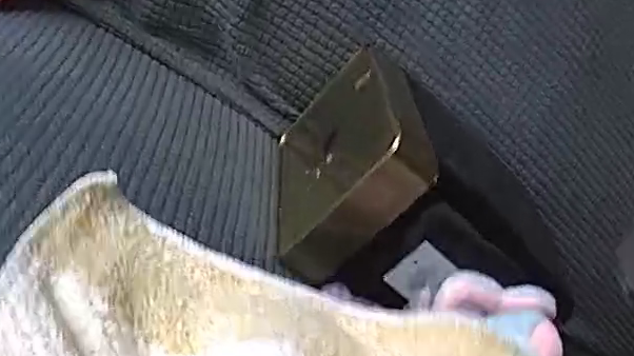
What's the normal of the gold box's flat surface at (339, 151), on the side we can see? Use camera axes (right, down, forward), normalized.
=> [-0.73, -0.56, -0.39]
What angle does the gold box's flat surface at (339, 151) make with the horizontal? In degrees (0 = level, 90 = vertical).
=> 86 degrees
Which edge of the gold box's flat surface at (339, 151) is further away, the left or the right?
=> left
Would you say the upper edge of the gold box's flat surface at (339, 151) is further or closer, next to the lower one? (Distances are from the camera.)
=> further
